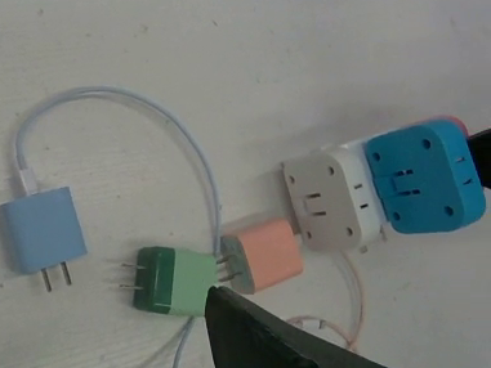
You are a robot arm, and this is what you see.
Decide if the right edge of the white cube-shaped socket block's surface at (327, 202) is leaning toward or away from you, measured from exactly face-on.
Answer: toward
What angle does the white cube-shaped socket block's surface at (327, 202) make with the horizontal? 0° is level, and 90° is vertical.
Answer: 84 degrees
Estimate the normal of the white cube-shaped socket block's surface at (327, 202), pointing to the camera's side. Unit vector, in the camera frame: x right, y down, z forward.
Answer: (-0.81, 0.24, -0.53)
